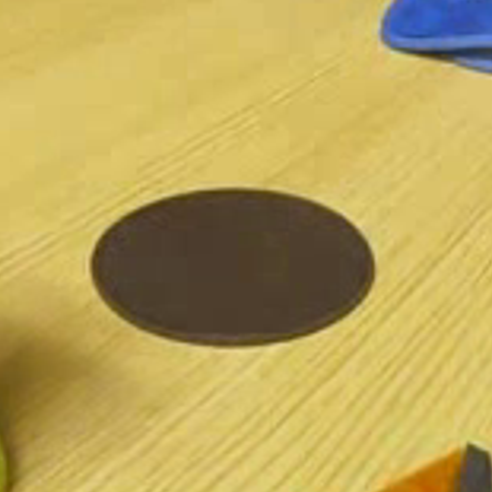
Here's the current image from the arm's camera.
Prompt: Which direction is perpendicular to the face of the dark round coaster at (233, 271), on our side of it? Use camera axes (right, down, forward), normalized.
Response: (-0.04, -0.83, -0.55)

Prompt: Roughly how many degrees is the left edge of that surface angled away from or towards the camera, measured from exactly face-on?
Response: Away by 5 degrees

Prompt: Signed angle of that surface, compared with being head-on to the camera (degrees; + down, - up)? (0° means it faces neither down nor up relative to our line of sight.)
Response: -55

